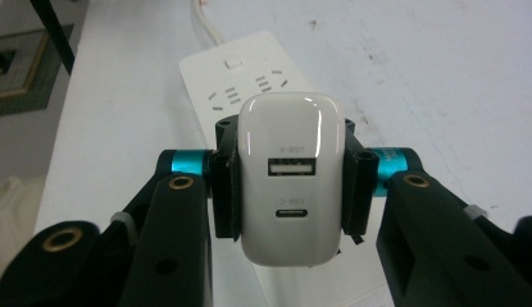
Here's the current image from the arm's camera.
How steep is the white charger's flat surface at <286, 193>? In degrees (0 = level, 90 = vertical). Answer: 37 deg
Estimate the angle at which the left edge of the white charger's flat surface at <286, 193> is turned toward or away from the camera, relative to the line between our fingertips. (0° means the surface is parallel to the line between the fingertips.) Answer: Away from the camera by 1 deg
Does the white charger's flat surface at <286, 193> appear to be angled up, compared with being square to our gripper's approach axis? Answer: Yes
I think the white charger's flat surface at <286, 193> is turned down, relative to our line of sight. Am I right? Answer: Yes
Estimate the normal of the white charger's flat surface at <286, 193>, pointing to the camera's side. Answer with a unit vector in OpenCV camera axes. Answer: (0.01, 0.11, -0.99)
